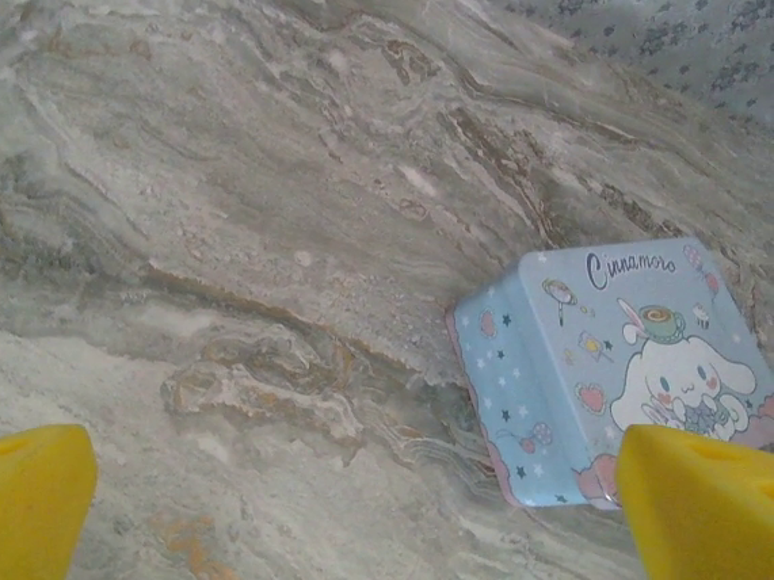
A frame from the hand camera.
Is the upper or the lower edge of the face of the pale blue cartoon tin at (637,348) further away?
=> upper
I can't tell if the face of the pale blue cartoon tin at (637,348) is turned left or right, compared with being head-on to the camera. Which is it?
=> right
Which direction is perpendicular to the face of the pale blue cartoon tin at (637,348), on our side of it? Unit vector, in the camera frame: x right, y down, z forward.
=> [0.45, -0.36, -0.82]
